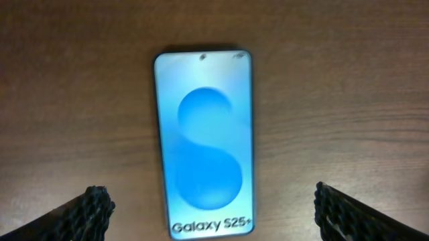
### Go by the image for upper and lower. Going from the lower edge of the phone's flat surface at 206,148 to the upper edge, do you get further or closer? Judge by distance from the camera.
closer

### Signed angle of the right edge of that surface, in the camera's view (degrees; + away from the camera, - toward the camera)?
3

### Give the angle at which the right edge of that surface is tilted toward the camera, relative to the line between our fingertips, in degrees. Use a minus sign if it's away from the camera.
-5

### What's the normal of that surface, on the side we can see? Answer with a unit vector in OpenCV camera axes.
(0.09, 0.17, -0.98)

